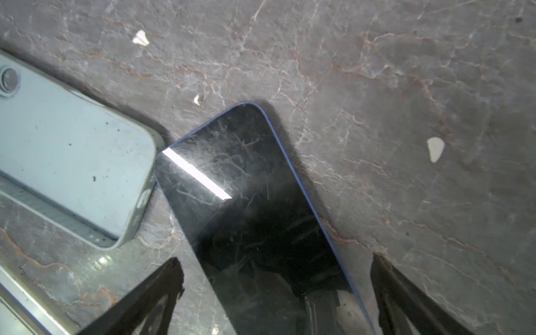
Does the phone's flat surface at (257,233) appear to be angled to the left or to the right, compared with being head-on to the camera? to the left
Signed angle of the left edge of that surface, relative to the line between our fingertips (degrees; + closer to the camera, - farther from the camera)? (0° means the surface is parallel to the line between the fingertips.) -6
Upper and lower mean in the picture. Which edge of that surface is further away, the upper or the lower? the lower edge
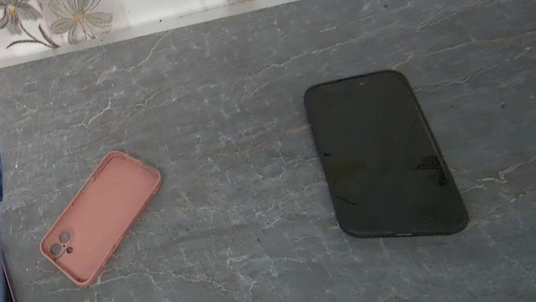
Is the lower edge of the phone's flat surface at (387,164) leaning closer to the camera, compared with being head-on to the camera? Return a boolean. true
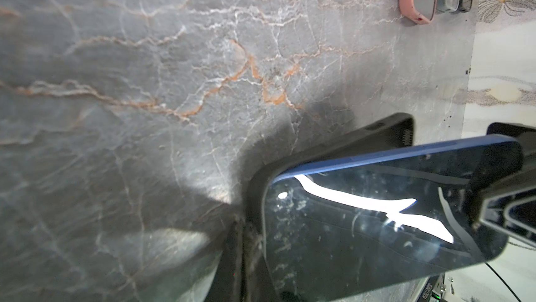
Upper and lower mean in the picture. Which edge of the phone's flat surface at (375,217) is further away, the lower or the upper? the lower edge
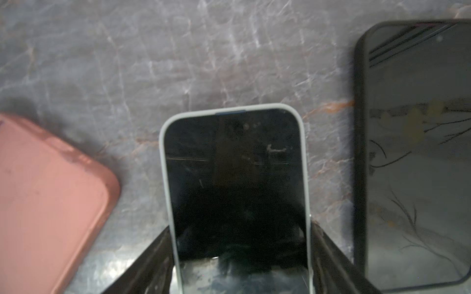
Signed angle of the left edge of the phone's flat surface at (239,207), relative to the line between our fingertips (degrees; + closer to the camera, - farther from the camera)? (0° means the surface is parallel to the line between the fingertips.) 1
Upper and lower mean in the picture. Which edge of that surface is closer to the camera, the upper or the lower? the upper edge
